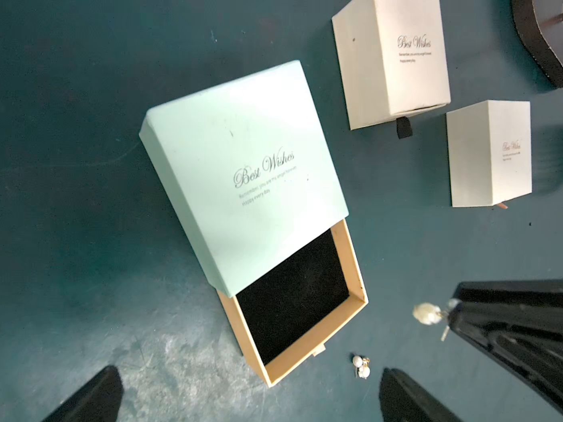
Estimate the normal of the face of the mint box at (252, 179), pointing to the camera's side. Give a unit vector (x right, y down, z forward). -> x=0.56, y=-0.04, z=-0.82
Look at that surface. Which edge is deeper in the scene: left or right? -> right
